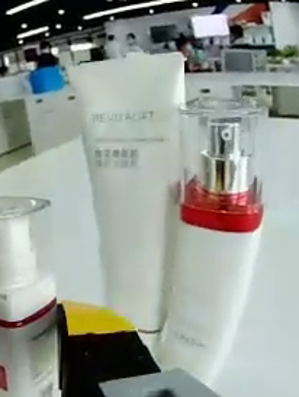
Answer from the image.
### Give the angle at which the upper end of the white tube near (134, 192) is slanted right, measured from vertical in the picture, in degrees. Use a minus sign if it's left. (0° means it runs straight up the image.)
0

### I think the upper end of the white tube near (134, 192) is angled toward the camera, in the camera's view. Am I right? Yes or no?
yes

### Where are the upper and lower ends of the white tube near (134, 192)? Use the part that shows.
(126, 53) and (125, 330)

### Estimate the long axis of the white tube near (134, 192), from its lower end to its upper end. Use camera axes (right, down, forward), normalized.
(0.01, -0.94, -0.33)

